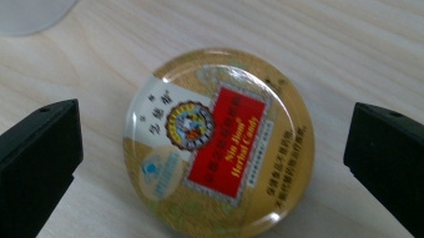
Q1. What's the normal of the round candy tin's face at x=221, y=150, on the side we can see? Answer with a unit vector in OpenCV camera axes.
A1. x=0.11, y=-0.13, z=-0.99

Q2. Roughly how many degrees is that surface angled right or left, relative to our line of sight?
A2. 8° right

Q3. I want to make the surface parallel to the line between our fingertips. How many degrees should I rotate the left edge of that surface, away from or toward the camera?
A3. turn it 1° away from the camera

